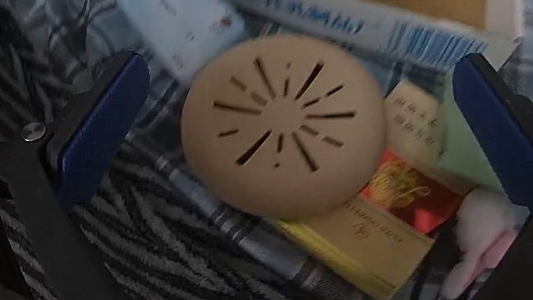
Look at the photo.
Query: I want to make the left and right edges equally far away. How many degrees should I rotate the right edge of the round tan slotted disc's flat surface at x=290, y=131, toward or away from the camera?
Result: turn it 3 degrees away from the camera
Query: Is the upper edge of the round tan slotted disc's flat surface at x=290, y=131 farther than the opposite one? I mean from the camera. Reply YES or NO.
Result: YES
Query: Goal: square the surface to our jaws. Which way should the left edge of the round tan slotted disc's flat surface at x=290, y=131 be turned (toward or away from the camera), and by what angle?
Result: turn it 2 degrees toward the camera
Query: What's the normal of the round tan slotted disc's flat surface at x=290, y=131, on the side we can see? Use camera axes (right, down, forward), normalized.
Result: x=-0.10, y=-0.32, z=-0.94
